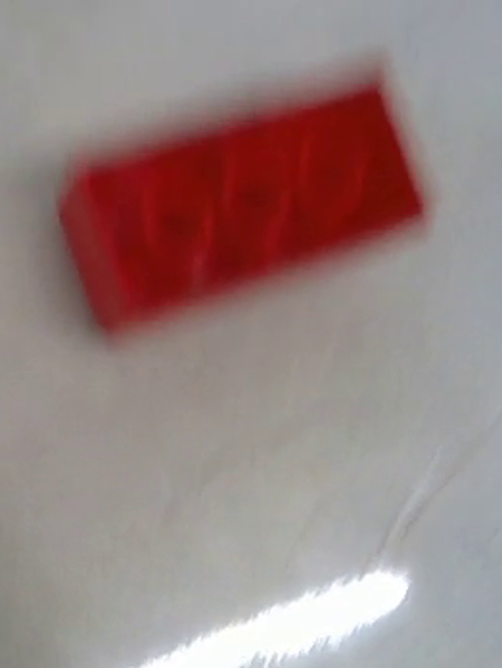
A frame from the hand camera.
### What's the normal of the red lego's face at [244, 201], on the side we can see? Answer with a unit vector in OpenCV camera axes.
[0.41, -0.24, -0.88]

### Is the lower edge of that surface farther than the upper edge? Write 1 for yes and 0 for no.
0

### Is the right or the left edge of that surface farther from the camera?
right

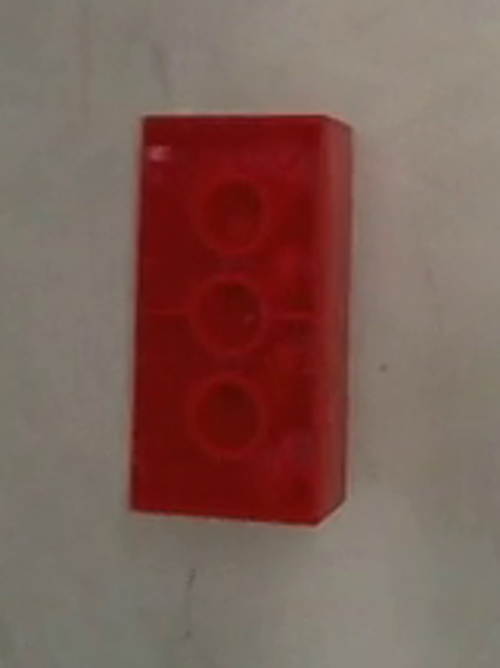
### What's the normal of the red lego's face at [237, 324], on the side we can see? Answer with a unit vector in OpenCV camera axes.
[-0.32, 0.06, -0.95]

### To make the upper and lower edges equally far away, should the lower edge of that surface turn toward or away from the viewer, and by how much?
turn it 3° toward the viewer

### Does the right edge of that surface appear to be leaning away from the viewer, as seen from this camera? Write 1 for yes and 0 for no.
0

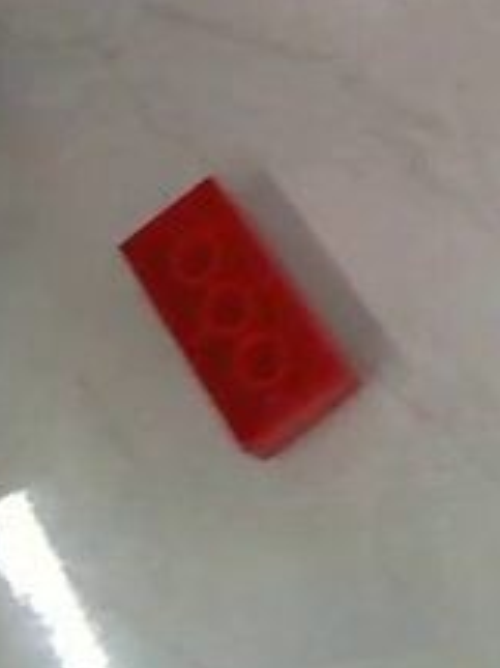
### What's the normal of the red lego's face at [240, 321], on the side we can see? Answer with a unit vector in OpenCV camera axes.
[-0.28, -0.22, -0.93]

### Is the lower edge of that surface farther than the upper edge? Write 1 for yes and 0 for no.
0

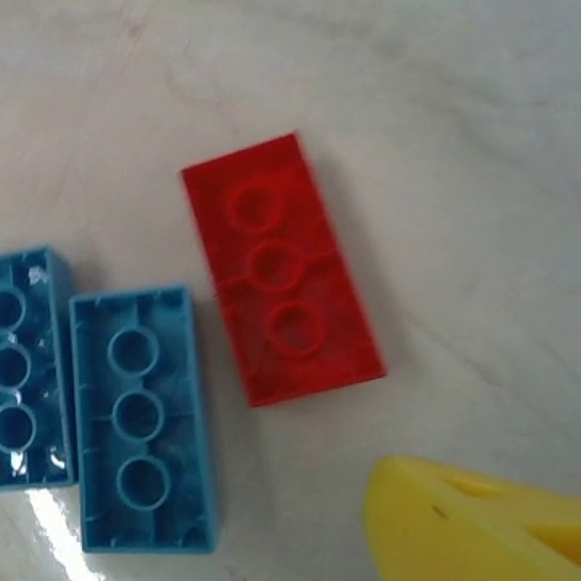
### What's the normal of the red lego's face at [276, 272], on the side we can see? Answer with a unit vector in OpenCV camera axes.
[0.02, -0.19, -0.98]

